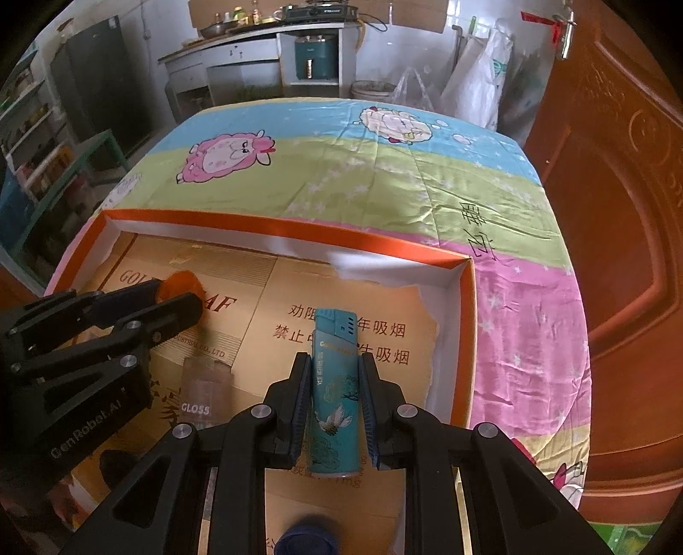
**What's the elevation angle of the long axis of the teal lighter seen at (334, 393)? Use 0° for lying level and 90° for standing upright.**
2°.

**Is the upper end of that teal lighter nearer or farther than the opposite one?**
Farther.

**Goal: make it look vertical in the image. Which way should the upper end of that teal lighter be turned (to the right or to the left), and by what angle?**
Turn it 1° left.

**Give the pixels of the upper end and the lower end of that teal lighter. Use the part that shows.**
(335, 309) and (333, 477)

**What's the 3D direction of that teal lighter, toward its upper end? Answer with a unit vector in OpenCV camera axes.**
x=0.00, y=-0.82, z=0.57

